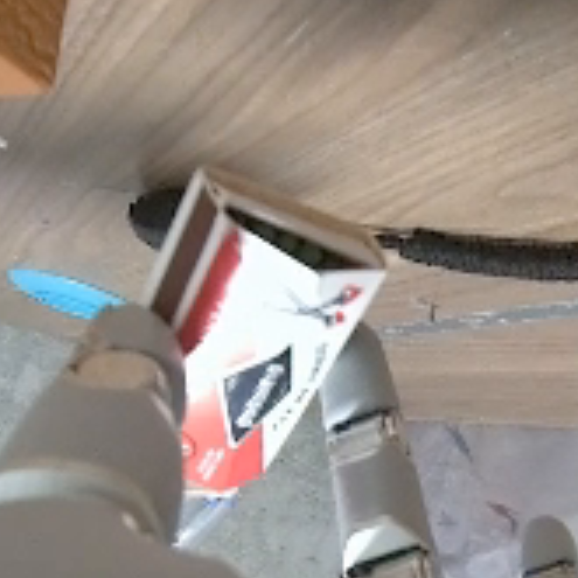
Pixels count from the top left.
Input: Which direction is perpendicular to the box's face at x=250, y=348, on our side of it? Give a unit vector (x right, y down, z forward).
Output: (0.24, 0.65, -0.72)
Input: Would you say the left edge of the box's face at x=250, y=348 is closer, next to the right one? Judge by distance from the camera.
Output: yes
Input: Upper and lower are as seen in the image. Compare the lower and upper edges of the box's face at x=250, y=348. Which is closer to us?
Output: upper
